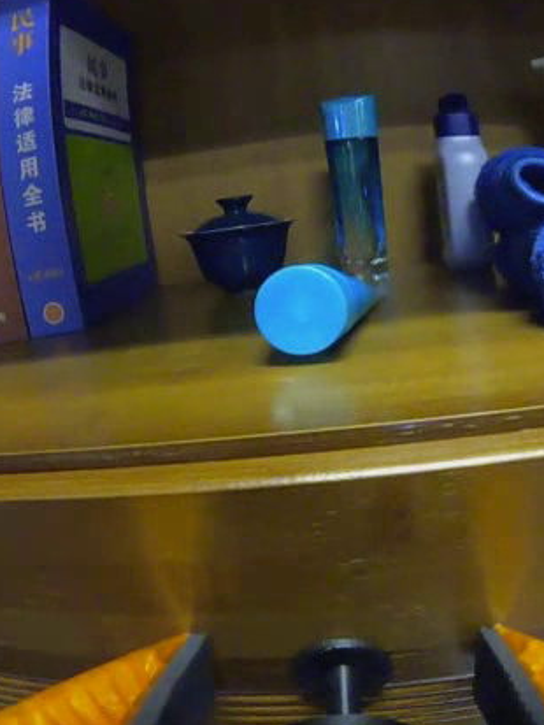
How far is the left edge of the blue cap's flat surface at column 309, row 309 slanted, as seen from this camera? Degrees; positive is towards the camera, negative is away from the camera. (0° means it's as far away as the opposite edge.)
-6
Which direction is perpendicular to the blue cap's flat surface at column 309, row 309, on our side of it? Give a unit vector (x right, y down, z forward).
x=-0.18, y=0.12, z=-0.98
